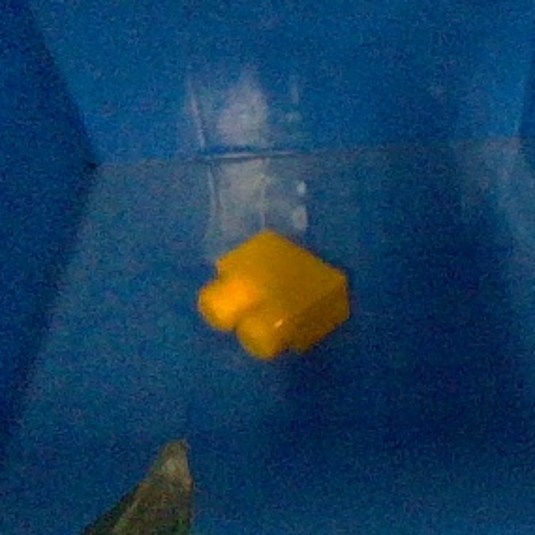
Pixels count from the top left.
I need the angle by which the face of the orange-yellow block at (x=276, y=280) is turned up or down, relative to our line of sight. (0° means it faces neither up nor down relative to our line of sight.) 43° up
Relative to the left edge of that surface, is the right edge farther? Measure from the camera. no
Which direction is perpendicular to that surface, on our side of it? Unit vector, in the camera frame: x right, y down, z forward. x=-0.17, y=-0.68, z=-0.71
